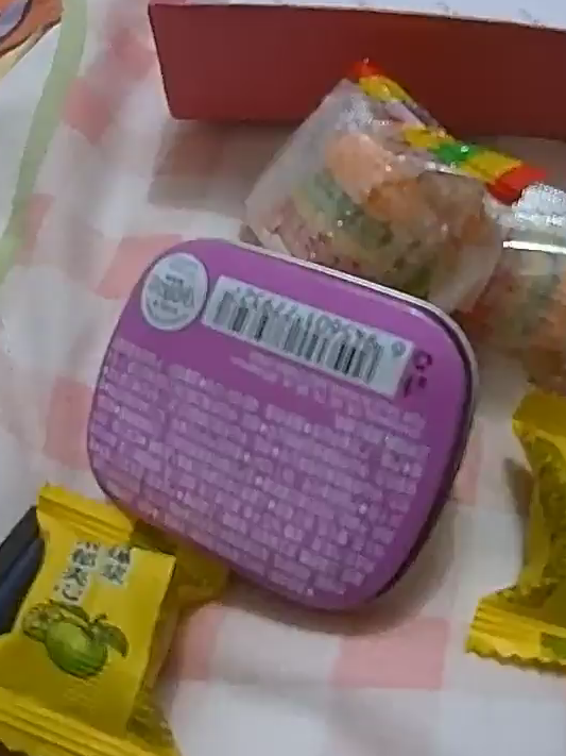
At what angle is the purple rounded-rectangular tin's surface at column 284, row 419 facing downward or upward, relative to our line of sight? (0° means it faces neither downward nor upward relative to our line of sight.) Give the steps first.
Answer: Normal (right, down, forward): x=-0.33, y=-0.14, z=-0.93
Result: 5° up.
